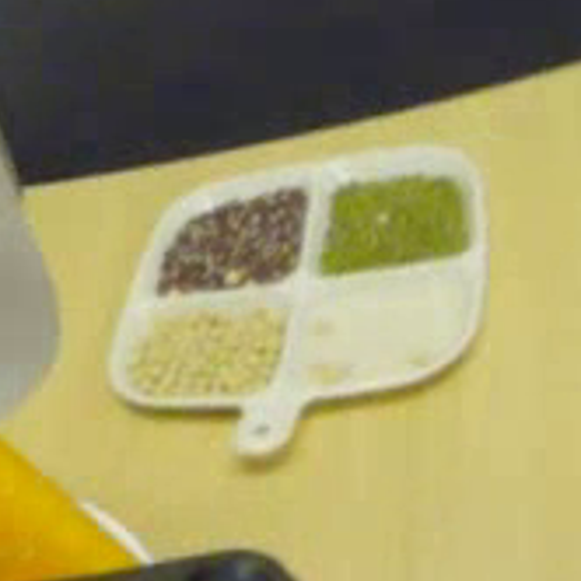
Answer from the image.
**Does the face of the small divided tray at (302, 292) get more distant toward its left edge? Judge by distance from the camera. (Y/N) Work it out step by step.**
Normal (right, down, forward): [-0.21, -0.67, -0.71]
Result: Y

